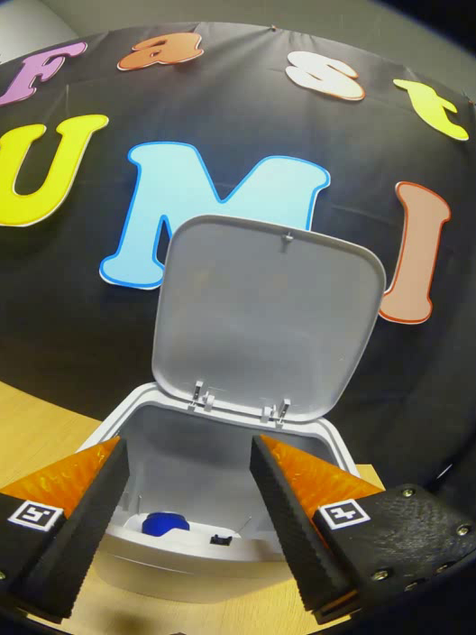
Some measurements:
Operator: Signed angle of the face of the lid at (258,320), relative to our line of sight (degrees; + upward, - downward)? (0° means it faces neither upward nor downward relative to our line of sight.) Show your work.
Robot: Normal (right, down, forward): x=-0.04, y=0.27, z=-0.96
Result: -16
